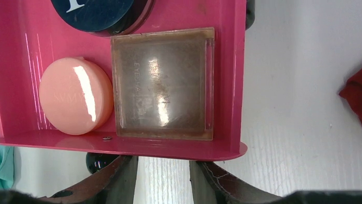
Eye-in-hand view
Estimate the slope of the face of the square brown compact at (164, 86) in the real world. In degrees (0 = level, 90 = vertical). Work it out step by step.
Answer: Normal (right, down, forward): x=-0.21, y=0.13, z=-0.97
Up: x=-0.22, y=-0.11, z=-0.97
Result: 13°
